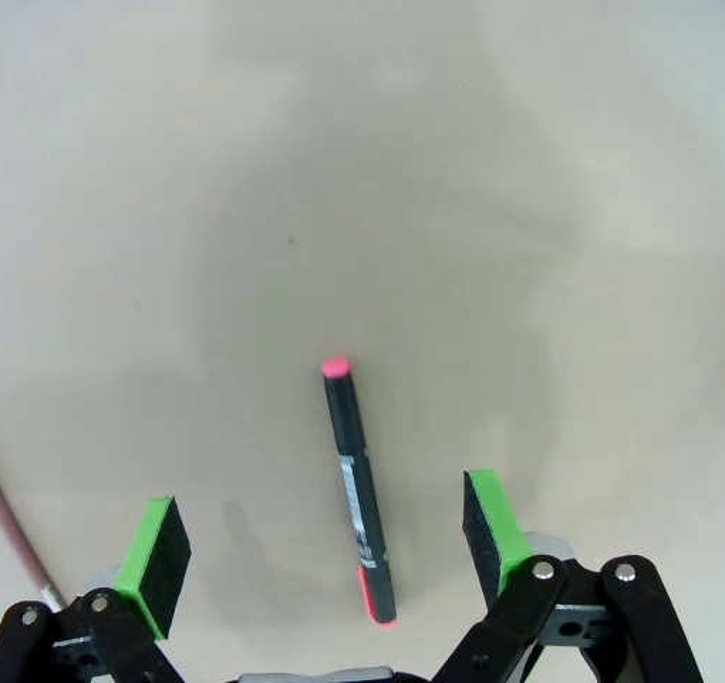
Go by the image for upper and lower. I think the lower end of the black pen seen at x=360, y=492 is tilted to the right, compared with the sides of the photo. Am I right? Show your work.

Ends: lower x=384, y=627; upper x=335, y=358
Result: Yes.

